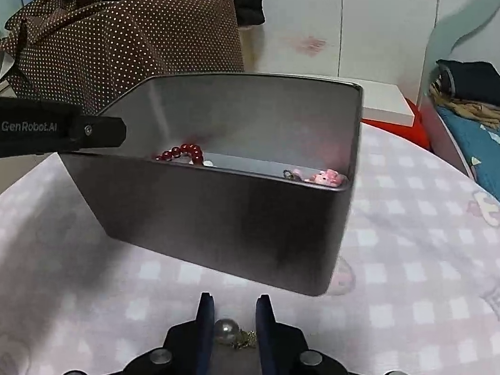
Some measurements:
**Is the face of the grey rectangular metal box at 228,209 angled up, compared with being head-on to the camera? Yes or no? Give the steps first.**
Normal (right, down, forward): (-0.32, 0.63, -0.71)
Result: no

